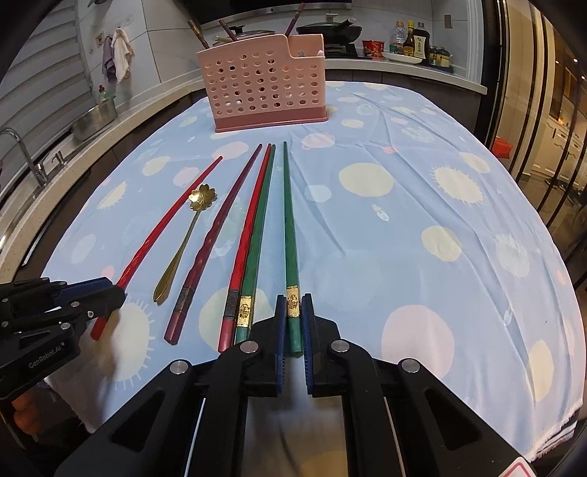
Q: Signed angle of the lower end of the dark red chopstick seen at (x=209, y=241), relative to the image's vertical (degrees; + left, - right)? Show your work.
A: Ends: lower (x=169, y=343); upper (x=261, y=144)
Result: 25
